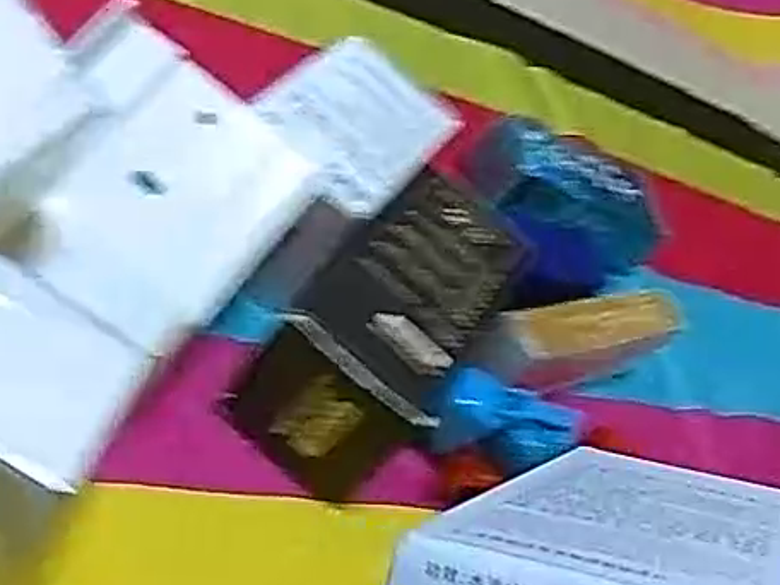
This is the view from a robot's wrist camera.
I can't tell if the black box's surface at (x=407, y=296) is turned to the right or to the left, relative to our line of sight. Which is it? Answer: right
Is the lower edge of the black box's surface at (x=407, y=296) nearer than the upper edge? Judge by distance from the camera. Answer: yes
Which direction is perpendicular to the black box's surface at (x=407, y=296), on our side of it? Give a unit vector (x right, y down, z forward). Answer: [0.54, -0.58, -0.62]
